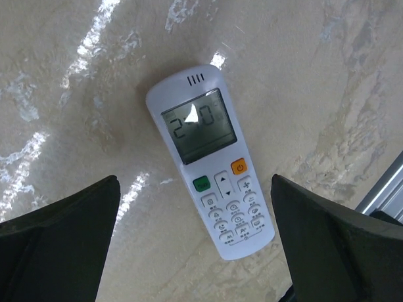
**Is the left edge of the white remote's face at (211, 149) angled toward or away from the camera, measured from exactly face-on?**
toward

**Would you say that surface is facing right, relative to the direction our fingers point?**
yes

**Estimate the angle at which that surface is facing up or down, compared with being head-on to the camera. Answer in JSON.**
{"direction": "down", "degrees": 20}

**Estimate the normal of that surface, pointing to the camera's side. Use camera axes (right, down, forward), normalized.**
x=0.23, y=0.34, z=-0.91

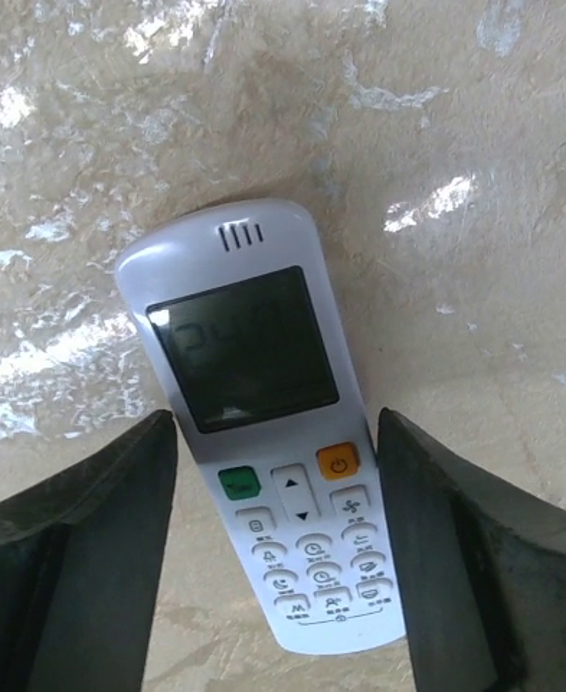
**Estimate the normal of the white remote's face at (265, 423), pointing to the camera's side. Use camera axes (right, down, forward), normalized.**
x=-0.01, y=0.45, z=-0.89

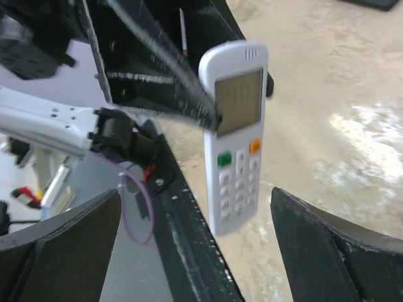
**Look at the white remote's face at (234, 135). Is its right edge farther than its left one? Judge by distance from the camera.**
yes

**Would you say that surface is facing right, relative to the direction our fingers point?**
yes

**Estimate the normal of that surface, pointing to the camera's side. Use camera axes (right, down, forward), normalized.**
x=0.50, y=0.42, z=-0.76

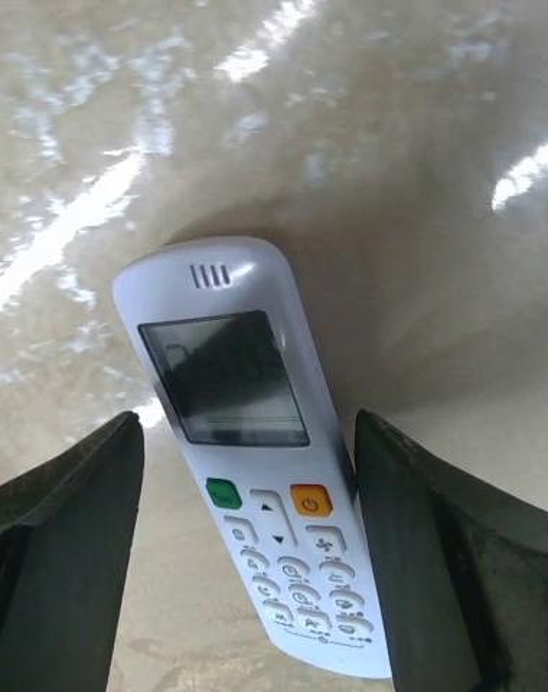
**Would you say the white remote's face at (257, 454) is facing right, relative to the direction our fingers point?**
no

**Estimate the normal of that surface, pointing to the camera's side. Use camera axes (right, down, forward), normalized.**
x=-0.30, y=0.48, z=-0.82

